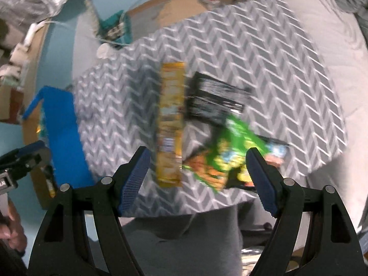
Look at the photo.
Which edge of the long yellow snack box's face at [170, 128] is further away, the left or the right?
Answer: The left edge.
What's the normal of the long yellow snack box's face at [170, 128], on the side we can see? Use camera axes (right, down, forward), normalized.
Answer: (-0.25, 0.05, -0.97)
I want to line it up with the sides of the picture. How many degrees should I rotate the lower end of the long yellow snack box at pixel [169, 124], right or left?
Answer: Turn it right by 2°.
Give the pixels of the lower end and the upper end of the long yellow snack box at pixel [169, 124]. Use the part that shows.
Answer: [169, 187] and [172, 60]
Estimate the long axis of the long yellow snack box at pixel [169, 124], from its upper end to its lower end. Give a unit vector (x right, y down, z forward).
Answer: (-0.02, 1.00, 0.06)
